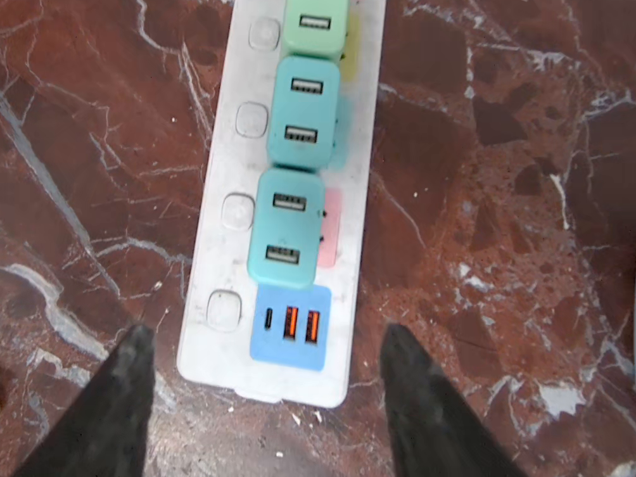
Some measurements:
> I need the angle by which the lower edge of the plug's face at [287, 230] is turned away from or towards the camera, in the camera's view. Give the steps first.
Normal (right, down, forward): x=0.09, y=0.11, z=-0.99
Result: Away by 6 degrees
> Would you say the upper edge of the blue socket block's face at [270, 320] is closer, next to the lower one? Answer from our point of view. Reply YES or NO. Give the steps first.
Normal (right, down, forward): x=0.08, y=0.09, z=-0.99
Result: YES
